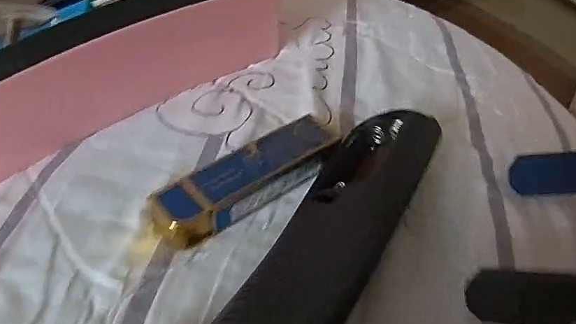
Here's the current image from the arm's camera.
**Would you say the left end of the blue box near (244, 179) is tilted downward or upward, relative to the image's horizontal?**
Down.

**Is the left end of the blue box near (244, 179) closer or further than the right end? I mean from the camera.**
Closer.

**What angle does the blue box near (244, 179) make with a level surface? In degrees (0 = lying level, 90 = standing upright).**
1 degree.

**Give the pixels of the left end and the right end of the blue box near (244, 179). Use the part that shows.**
(153, 232) and (335, 127)

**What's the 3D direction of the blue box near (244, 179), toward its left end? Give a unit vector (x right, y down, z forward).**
x=-0.73, y=0.42, z=-0.54

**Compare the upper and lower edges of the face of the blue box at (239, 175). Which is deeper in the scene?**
Upper.

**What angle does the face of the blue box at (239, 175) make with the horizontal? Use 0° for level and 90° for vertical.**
6 degrees.

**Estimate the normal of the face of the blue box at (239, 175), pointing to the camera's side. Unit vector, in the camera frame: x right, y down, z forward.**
x=0.13, y=-0.70, z=-0.70

